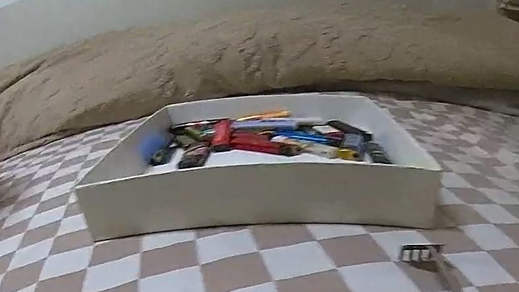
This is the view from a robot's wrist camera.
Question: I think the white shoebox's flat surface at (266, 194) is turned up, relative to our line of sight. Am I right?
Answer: No.

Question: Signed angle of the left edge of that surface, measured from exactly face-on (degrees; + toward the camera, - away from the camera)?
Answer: -2

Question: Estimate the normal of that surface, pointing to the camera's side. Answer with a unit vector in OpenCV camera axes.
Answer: [-0.05, 0.27, -0.96]

